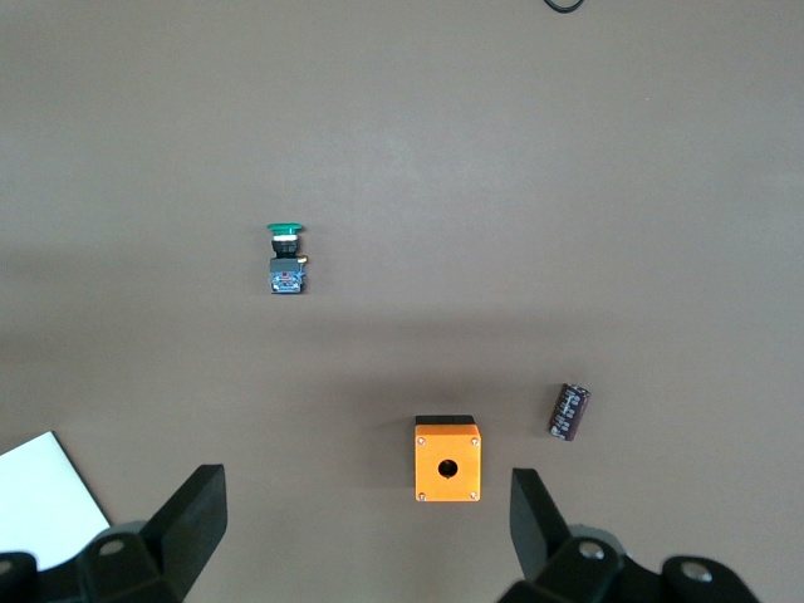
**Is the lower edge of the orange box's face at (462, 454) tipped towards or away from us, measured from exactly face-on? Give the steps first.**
Normal (right, down, forward): x=-0.05, y=0.15, z=-0.99
Result: away from us

